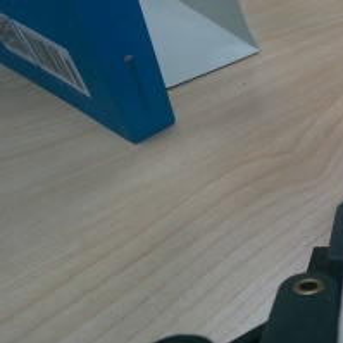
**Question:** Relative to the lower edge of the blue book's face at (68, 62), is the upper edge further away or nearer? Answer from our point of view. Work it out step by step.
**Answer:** Normal (right, down, forward): x=-0.72, y=0.60, z=-0.35
Result: nearer

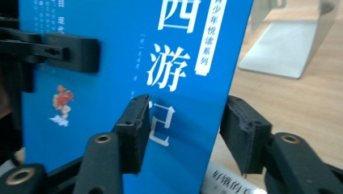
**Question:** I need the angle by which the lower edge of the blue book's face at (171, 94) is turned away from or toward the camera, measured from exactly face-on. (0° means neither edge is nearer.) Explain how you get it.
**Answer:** Normal (right, down, forward): x=-0.34, y=0.13, z=-0.93
Result: 7 degrees away from the camera

